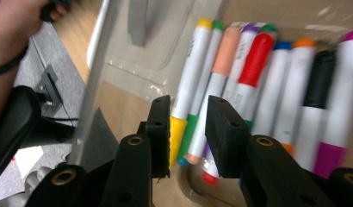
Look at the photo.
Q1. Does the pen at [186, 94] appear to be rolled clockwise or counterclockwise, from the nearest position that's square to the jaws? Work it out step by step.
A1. Ends: upper [205, 19]; lower [167, 166]
Axis, lower to upper (right, down, forward): [0.25, -0.97, 0.00]
Fingers: [-0.04, -0.31, 0.95]
Result: clockwise

